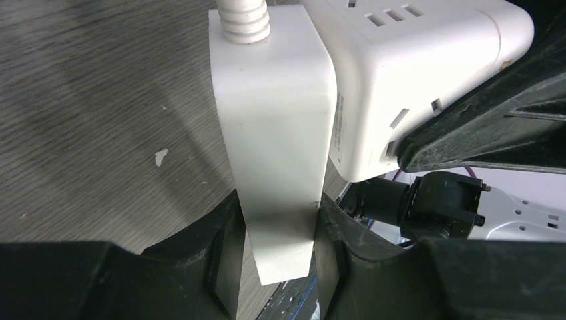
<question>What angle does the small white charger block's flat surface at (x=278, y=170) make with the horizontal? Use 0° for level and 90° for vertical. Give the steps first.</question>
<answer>Normal (right, down, forward): (0.10, 0.76, -0.64)
Up: (0.81, 0.17, -0.56)
Result: 55°</answer>
